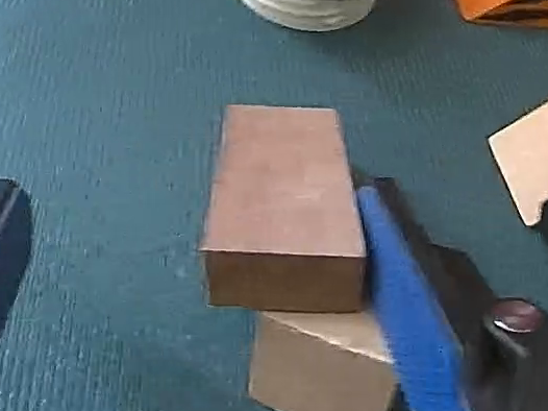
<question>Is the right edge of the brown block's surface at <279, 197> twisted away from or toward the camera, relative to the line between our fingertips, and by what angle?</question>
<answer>4° toward.</answer>
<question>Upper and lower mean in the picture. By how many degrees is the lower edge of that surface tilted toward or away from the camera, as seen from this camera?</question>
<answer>55° toward.</answer>
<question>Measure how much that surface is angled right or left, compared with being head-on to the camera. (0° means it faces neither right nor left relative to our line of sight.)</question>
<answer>1° right.</answer>
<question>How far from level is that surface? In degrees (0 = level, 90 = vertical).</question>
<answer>28°.</answer>
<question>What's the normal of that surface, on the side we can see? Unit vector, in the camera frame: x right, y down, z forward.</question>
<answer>[0.00, -0.81, -0.58]</answer>
